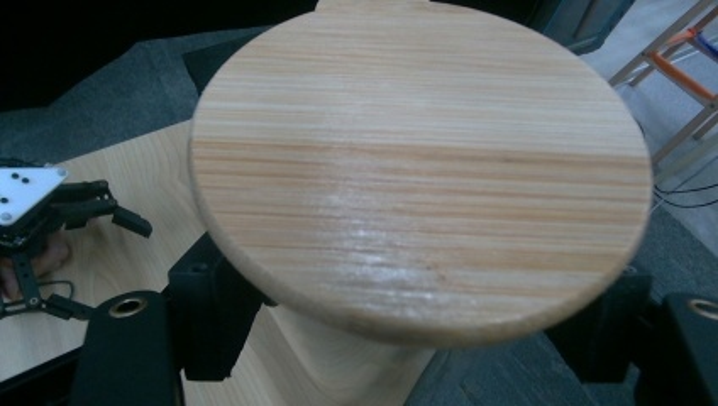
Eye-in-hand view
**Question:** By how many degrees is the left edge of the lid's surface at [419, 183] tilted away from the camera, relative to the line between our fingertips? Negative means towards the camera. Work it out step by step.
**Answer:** Normal (right, down, forward): [0.05, -0.53, -0.85]
Line between the fingertips: [1.00, 0.01, 0.01]
Result: -3

